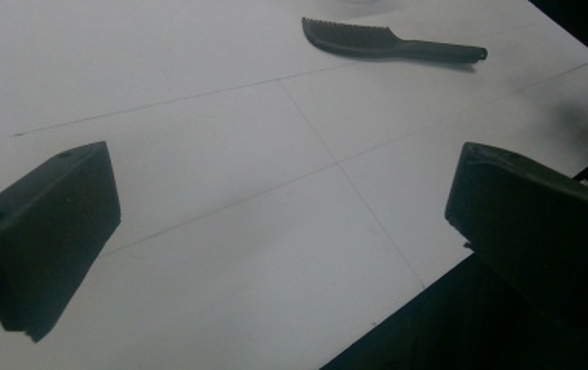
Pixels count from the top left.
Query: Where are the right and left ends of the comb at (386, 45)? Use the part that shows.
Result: (485, 60) and (299, 32)
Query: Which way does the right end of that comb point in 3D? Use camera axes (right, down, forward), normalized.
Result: [0.94, 0.03, 0.33]
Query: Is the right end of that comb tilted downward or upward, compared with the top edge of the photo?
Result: downward
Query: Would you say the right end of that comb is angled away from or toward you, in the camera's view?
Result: away from me
